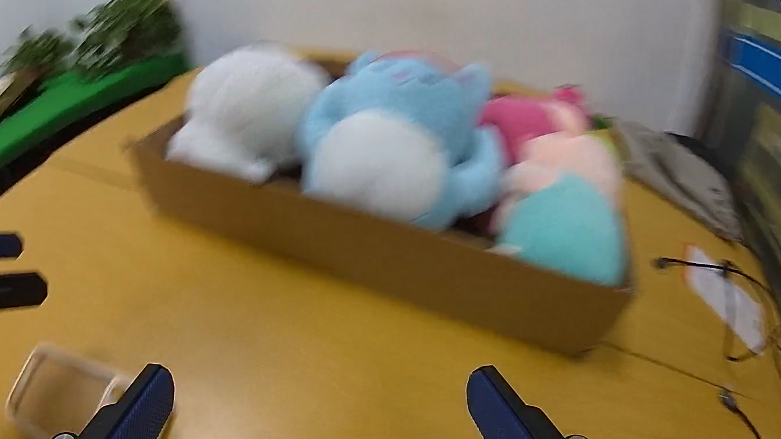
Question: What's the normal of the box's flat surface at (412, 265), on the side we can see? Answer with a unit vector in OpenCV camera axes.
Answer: [-0.32, 0.65, -0.69]

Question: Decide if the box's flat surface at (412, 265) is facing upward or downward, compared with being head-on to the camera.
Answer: down

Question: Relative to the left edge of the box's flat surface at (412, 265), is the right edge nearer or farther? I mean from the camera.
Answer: nearer

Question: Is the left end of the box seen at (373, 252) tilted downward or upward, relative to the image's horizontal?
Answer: up

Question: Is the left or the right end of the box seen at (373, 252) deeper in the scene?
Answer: left

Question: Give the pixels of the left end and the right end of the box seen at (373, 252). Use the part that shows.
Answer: (123, 171) and (617, 344)

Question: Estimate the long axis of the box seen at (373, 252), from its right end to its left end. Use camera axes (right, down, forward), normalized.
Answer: [-0.94, -0.30, 0.15]

